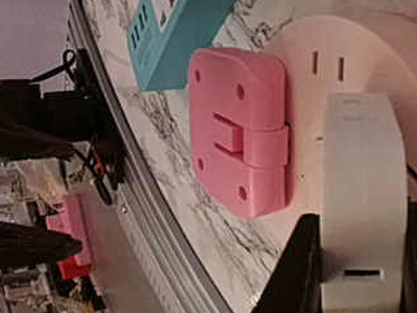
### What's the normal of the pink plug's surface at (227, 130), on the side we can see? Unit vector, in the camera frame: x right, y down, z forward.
x=-0.88, y=0.20, z=-0.43

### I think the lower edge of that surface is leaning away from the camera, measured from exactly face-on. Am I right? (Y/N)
Y

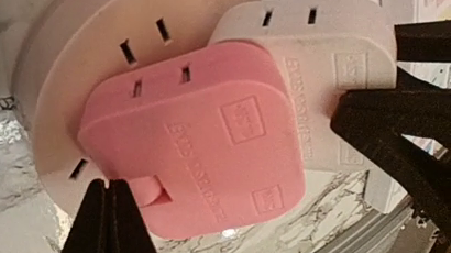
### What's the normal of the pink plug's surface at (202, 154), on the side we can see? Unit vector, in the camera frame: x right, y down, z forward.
x=0.13, y=0.69, z=-0.71

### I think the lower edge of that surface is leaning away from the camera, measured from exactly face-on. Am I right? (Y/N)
Y

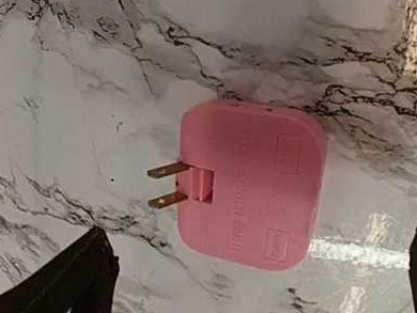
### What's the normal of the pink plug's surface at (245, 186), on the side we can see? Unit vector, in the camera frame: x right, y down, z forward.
x=-0.37, y=0.27, z=-0.89

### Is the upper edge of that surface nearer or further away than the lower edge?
Nearer

